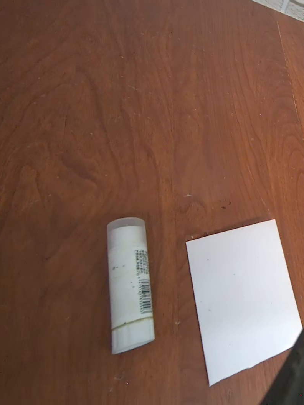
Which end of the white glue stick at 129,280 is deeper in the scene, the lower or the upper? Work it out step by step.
Ends: upper 127,217; lower 132,348
Axis, lower to upper (right, down, forward): x=-0.07, y=-0.90, z=0.44
Result: Upper.
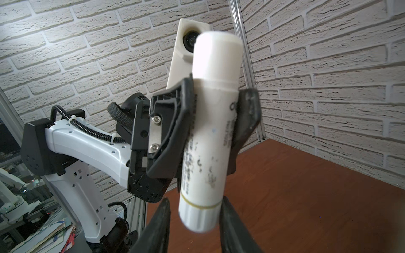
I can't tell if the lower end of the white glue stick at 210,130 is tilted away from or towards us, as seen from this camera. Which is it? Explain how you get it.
Ends: lower 197,232; upper 222,31
Axis, upper to lower (right, down, forward): x=-0.12, y=0.97, z=0.23
Result: Away.
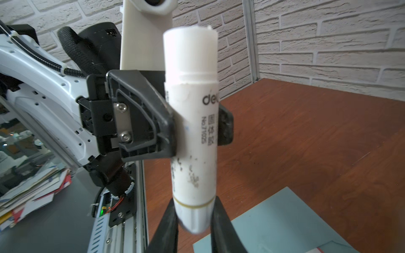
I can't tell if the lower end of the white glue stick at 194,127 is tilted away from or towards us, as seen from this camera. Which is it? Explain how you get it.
Ends: lower 199,233; upper 188,26
Axis, upper to lower (right, down, forward): x=0.04, y=0.96, z=0.28
Result: Away.
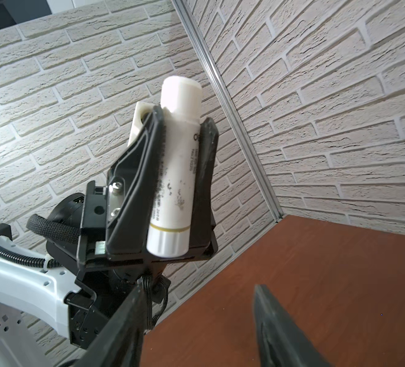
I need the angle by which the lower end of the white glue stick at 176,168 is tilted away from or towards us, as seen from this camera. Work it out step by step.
Ends: lower 168,257; upper 184,77
Axis, upper to lower (right, down, forward): x=-0.11, y=0.99, z=0.11
Result: 4° away.
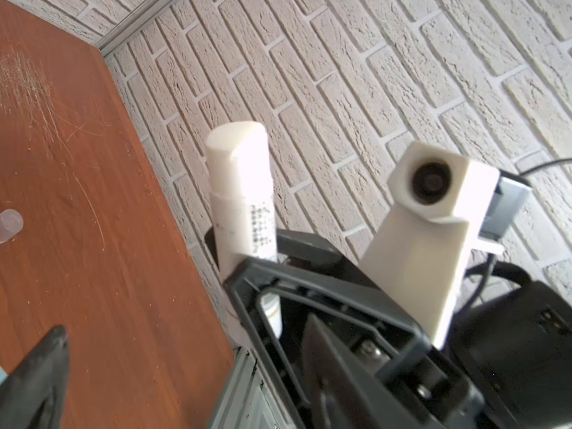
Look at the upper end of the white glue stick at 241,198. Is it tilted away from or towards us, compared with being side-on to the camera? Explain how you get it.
Ends: upper 234,122; lower 249,280
Axis, lower to upper (right, down, forward): x=-0.01, y=-0.84, z=-0.54
Result: Towards.
